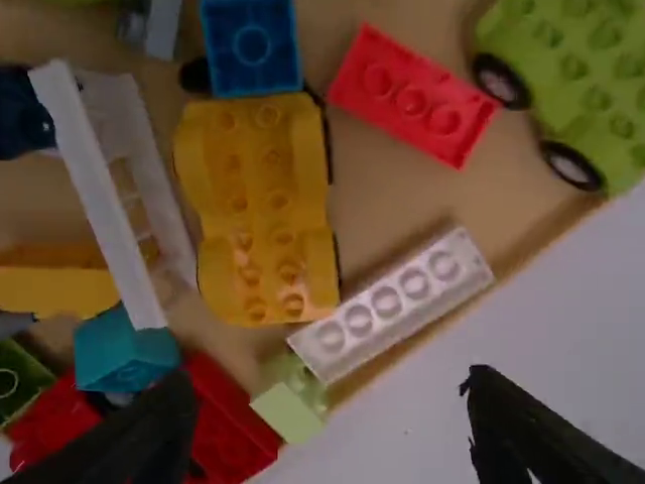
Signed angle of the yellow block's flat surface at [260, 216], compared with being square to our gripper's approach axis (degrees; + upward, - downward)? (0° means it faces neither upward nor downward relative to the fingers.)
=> 10
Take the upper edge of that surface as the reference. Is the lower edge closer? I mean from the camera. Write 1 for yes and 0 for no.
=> 0
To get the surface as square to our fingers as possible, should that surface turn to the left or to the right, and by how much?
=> turn it 1 deg to the left
